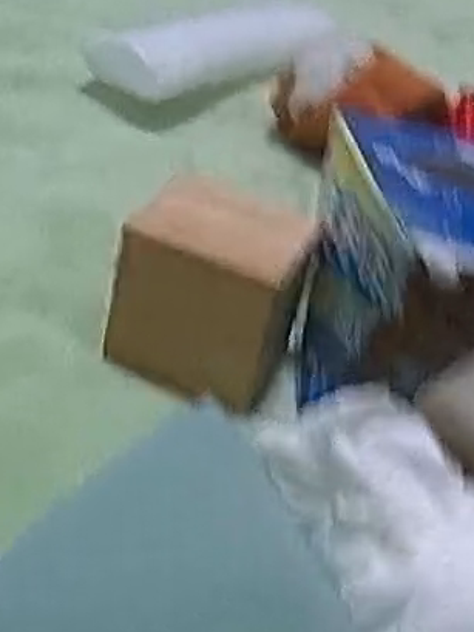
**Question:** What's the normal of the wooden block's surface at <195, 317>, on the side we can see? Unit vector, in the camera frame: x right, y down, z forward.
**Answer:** x=-0.31, y=0.36, z=-0.88

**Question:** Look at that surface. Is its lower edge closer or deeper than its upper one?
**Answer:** Deeper

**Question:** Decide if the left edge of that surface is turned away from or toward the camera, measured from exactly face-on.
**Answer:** Away

